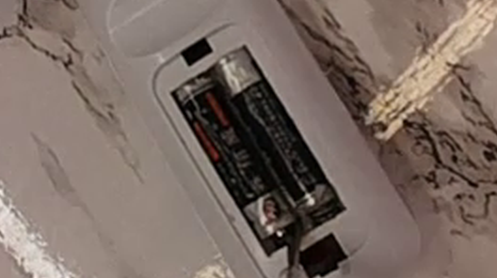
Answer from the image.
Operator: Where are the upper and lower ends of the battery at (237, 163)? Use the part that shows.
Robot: (189, 81) and (286, 244)
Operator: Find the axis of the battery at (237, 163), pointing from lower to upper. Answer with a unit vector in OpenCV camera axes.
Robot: (-0.51, -0.85, 0.10)
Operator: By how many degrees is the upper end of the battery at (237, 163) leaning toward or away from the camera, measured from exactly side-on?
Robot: Away from the camera by 4°.
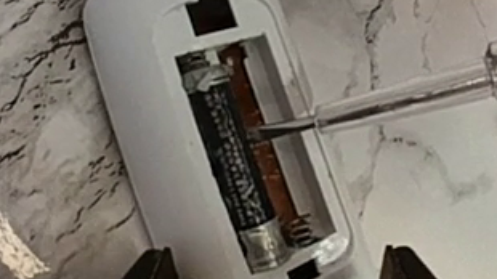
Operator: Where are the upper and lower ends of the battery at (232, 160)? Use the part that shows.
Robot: (195, 52) and (272, 268)
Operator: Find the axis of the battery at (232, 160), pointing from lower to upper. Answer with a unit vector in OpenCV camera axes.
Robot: (-0.33, -0.94, -0.03)
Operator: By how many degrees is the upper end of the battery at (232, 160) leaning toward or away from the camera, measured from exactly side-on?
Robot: Toward the camera by 3°.
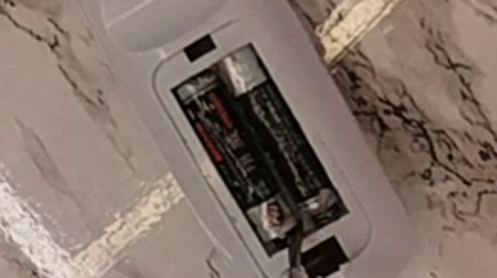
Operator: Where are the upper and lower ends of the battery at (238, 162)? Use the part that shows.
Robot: (189, 79) and (288, 244)
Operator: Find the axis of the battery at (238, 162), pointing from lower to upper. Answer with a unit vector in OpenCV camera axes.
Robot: (-0.51, -0.86, -0.06)
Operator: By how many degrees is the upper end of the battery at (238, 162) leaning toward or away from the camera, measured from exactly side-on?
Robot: Toward the camera by 5°.
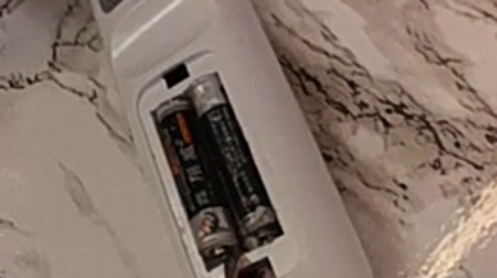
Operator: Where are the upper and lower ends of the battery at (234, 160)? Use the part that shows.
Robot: (203, 77) and (266, 244)
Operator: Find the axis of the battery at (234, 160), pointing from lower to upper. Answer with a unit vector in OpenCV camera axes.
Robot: (-0.34, -0.87, 0.36)
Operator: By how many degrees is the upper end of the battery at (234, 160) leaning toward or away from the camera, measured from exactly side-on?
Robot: Away from the camera by 20°.
